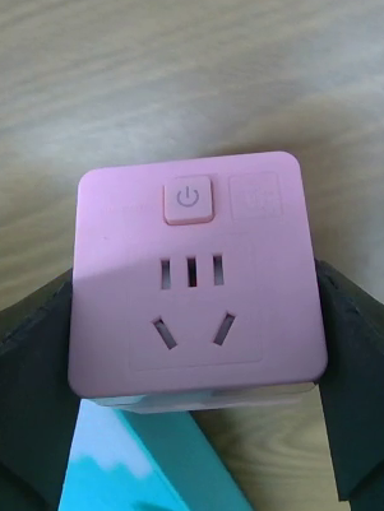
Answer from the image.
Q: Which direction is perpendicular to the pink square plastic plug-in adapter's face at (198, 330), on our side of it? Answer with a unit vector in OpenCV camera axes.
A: (-0.09, -0.23, -0.97)
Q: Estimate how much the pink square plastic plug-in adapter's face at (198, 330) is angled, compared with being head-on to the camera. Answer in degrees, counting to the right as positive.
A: -5
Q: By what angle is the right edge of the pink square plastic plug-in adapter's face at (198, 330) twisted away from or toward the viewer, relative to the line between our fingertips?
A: toward by 2°
